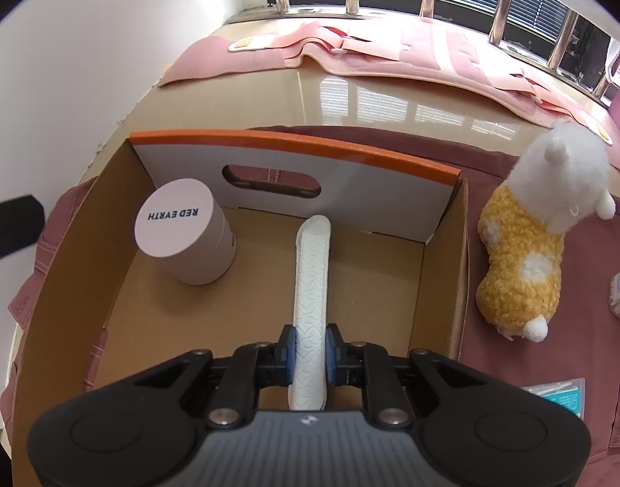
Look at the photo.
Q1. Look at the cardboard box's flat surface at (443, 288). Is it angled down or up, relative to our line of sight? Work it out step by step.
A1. Normal (right, down, forward): x=-0.96, y=-0.22, z=0.14
Result: up

